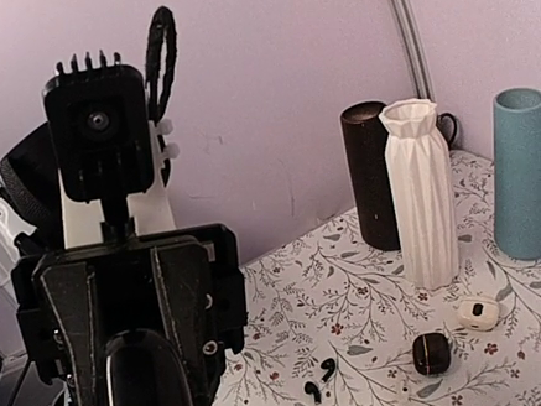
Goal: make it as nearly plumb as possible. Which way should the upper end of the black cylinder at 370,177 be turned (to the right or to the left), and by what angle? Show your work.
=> Ends: upper 357,103; lower 378,251
Axis, lower to upper (right, down, forward): x=-0.23, y=-0.85, z=-0.48
Up: x=-0.31, y=-0.83, z=-0.47
Result: Turn it to the left by 5 degrees
